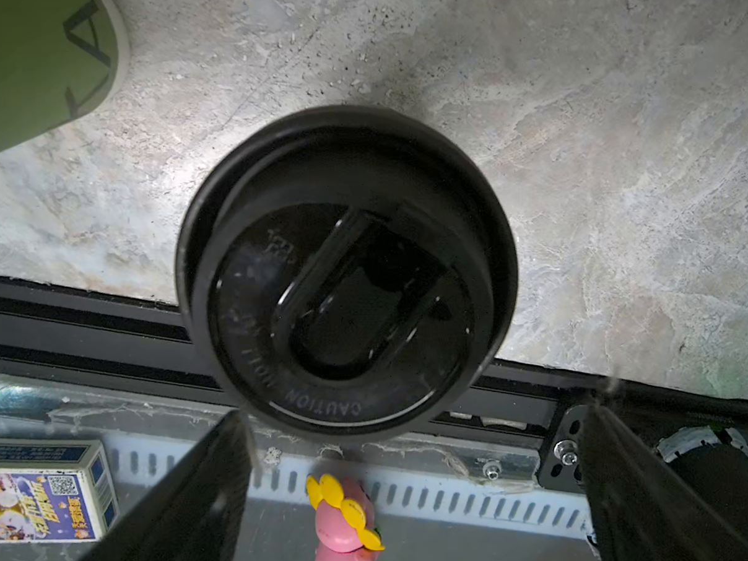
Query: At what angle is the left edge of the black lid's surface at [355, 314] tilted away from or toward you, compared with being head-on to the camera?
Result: 5 degrees away
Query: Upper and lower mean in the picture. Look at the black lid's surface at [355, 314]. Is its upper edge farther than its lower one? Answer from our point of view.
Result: no
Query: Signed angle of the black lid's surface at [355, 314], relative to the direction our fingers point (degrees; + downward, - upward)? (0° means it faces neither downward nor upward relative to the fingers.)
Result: -5
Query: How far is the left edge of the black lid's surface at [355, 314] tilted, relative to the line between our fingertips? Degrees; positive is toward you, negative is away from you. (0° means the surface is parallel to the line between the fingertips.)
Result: 2
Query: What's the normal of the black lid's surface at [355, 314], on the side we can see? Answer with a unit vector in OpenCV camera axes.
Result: [-0.03, 0.54, -0.84]
